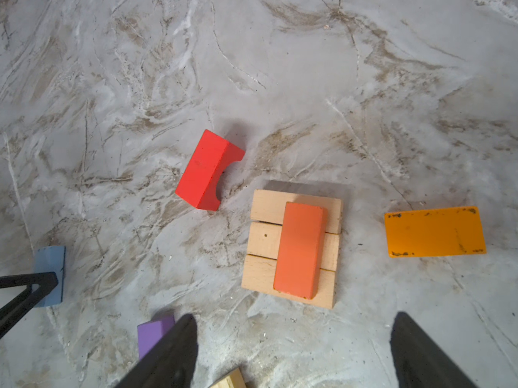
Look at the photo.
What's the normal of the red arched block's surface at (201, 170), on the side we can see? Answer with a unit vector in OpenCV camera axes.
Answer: x=-0.45, y=-0.13, z=-0.88
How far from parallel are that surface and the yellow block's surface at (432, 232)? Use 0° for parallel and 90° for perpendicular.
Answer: 1 degree.
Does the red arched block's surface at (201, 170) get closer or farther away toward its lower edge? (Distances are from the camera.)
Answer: Closer.
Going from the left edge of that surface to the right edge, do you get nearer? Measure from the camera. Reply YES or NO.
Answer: YES
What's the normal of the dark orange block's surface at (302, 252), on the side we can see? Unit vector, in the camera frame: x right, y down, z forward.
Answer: x=-0.45, y=-0.14, z=-0.88
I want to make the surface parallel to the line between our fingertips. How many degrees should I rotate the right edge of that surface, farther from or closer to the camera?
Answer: Turn it farther from the camera by 19 degrees.
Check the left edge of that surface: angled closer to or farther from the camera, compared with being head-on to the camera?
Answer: Farther.
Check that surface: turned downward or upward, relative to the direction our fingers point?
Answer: Up.
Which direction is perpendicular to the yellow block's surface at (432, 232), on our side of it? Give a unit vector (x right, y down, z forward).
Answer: x=-0.45, y=-0.13, z=-0.88
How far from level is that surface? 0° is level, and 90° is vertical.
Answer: 0 degrees.
